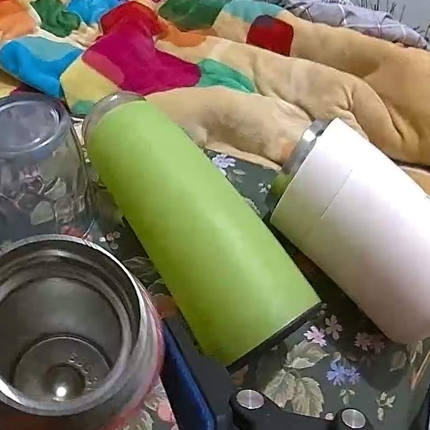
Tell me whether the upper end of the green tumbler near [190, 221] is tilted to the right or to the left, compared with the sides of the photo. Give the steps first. Ends: upper [98, 102]; lower [271, 346]
Result: left
